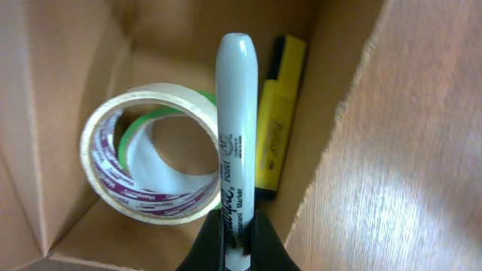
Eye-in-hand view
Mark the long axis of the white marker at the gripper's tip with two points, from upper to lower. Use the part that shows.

(238, 33) and (237, 270)

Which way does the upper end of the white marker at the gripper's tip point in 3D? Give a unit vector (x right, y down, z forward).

(0.01, -0.95, -0.31)

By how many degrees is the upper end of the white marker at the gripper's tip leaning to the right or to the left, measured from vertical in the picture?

0 degrees

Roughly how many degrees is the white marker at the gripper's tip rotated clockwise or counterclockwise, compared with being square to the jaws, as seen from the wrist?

0 degrees

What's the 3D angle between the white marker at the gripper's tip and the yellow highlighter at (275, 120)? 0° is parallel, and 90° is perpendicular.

19 degrees

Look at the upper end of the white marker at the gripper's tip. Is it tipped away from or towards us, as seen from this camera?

Towards

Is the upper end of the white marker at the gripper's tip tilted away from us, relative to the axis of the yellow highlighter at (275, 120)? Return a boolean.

False

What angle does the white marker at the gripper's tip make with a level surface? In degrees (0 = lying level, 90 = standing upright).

5 degrees

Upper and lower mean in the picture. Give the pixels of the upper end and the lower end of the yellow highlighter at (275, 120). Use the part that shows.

(290, 36) and (260, 200)

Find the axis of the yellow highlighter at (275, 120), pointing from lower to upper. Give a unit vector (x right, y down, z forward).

(0.18, -0.98, -0.02)

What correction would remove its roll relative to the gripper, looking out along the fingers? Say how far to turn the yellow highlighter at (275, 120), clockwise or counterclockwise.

Turn it 10 degrees CCW

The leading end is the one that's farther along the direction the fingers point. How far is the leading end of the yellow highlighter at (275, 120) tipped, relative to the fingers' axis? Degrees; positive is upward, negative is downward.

65

